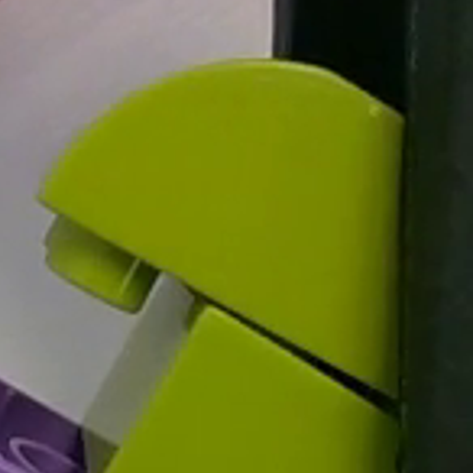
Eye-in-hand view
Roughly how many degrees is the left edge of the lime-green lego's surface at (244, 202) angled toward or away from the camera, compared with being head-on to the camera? Toward by 3 deg.
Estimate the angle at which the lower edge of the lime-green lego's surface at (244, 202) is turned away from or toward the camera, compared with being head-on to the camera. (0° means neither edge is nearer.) Away by 2 deg.
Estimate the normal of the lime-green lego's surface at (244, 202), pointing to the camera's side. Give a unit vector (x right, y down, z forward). x=0.05, y=0.05, z=-1.00
